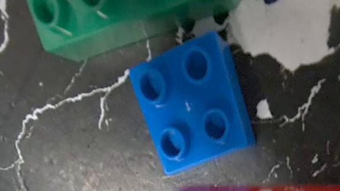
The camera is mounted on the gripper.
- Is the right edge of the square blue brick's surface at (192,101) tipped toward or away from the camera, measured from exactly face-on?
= toward the camera
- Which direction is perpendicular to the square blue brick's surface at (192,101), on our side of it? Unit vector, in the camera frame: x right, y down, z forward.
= x=-0.33, y=-0.07, z=-0.94
